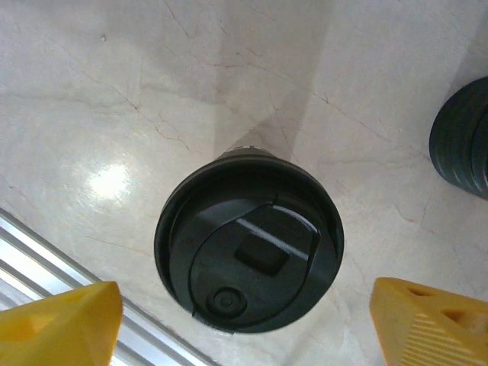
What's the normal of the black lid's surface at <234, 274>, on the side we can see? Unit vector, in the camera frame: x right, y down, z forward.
x=0.01, y=0.34, z=-0.94
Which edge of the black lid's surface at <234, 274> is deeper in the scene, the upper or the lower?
Lower.
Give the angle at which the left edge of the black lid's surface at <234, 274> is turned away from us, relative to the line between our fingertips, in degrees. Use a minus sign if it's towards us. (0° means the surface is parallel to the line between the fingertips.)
0
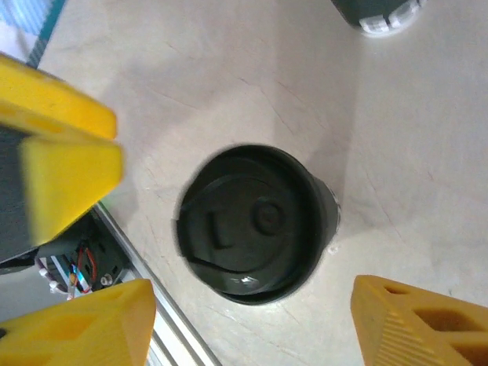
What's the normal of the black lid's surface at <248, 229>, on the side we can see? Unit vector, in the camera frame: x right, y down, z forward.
x=-0.46, y=-0.04, z=-0.89
